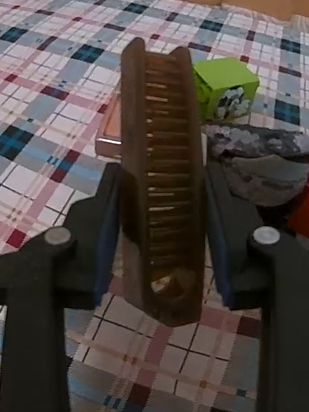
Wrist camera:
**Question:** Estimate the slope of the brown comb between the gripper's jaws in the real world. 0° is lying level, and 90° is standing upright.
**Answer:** 34°

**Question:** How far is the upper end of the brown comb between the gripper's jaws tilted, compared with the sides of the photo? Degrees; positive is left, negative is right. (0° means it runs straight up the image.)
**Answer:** 2

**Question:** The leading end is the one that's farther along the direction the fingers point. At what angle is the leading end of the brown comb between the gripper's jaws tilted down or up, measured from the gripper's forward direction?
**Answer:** 57° up

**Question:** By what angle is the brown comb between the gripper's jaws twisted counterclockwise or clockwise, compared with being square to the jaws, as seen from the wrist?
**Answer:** 2° counterclockwise

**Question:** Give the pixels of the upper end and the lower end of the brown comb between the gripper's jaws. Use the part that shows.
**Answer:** [156, 37] and [164, 326]

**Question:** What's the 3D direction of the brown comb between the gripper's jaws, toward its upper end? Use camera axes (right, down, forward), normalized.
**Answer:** x=-0.03, y=-1.00, z=-0.05

